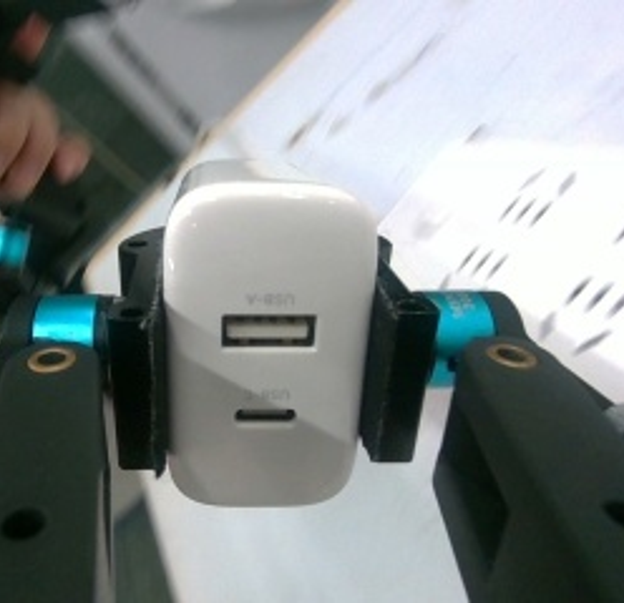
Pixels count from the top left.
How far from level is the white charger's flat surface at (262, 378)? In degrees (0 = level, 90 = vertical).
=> 72°
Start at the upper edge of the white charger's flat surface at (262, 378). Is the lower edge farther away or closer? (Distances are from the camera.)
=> farther away
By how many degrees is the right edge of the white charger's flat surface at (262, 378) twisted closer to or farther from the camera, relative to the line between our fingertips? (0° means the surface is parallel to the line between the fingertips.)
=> 1° closer
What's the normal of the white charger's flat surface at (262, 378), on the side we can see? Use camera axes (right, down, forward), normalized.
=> (0.16, 0.29, -0.94)
